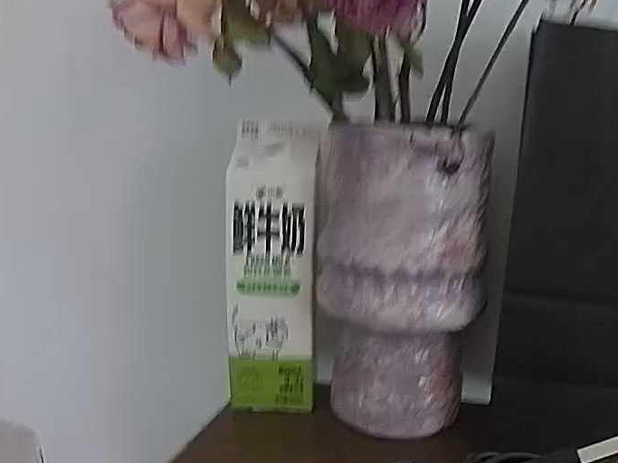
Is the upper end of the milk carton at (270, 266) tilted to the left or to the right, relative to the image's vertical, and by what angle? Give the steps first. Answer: Ends: upper (273, 122); lower (275, 411)
Result: 0°
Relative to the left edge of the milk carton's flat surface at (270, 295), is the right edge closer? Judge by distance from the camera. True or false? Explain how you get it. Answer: Normal (right, down, forward): x=-0.10, y=0.18, z=-0.98
Result: true
